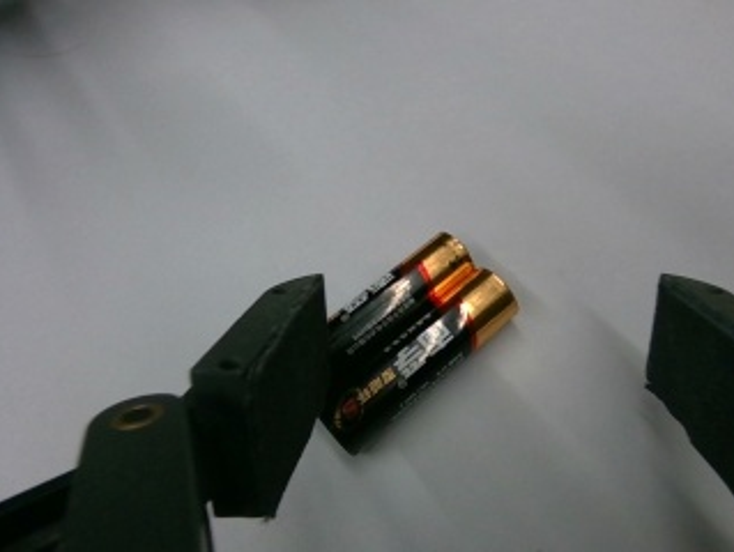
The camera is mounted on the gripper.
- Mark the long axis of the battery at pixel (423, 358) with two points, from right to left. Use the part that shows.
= (506, 287) and (334, 434)
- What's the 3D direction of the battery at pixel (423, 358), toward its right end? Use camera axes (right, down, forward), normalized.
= (0.78, -0.60, 0.16)
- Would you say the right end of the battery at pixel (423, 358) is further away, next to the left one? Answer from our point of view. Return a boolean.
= True
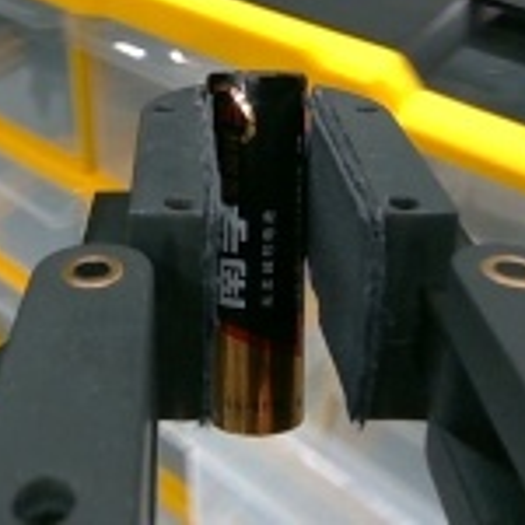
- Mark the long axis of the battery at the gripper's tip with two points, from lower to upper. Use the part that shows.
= (265, 431) and (265, 75)
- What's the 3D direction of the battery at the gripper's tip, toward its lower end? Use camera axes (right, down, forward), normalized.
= (-0.01, 0.99, 0.17)
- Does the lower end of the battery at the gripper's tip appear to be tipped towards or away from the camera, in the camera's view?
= Away.
